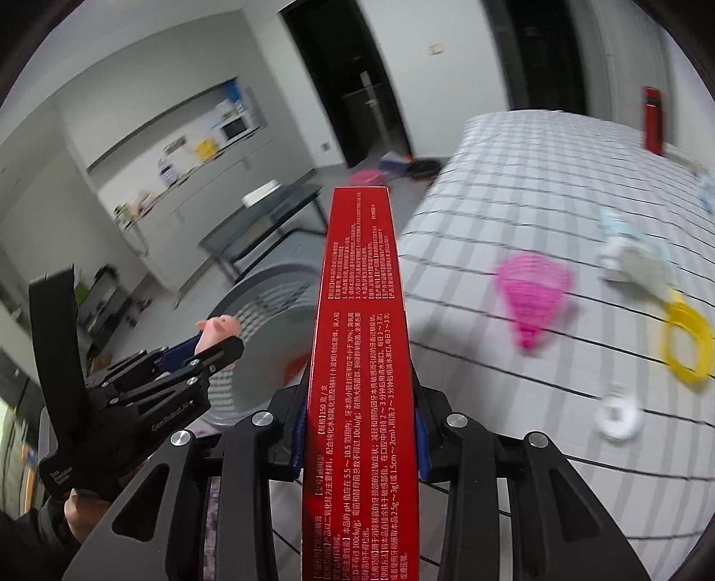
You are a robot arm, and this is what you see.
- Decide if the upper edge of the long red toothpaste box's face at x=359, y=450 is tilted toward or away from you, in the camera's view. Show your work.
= Normal (right, down, forward): (-0.01, -0.68, -0.73)
Result: Away
